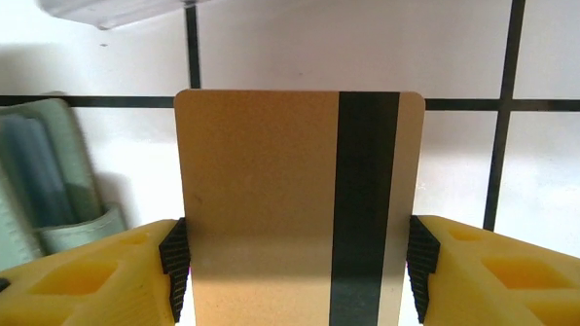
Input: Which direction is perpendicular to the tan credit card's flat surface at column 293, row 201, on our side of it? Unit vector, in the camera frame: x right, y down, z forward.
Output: x=0.02, y=0.45, z=-0.89
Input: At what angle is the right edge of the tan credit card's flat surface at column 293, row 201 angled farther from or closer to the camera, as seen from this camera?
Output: farther from the camera by 2 degrees
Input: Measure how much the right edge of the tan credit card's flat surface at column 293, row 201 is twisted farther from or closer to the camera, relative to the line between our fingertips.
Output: farther from the camera by 1 degree
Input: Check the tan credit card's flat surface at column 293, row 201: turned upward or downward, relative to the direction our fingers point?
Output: upward
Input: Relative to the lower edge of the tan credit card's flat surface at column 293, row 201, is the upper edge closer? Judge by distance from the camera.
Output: yes
